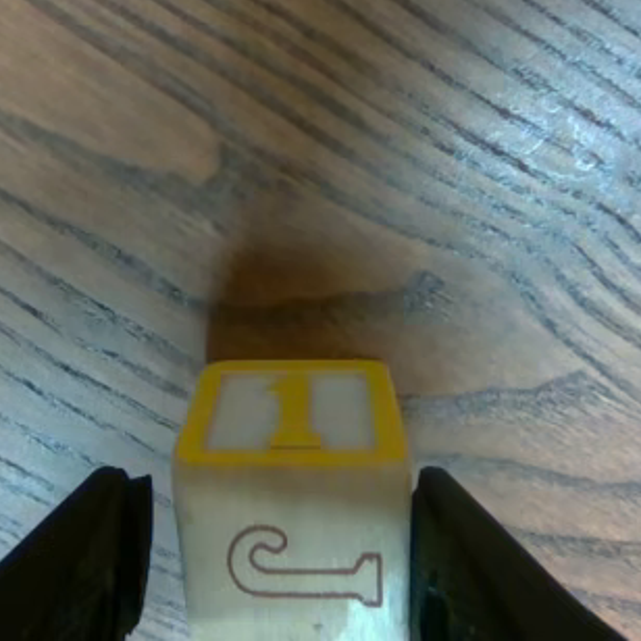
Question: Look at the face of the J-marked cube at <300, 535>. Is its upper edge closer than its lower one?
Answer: yes

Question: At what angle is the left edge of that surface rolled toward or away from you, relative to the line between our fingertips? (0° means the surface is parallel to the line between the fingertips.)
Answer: away by 2 degrees

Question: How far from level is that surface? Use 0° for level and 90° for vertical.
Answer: 7 degrees

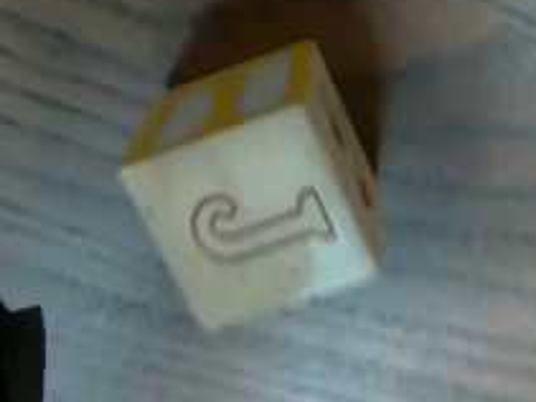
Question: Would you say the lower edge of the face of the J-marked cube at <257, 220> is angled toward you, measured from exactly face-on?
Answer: no

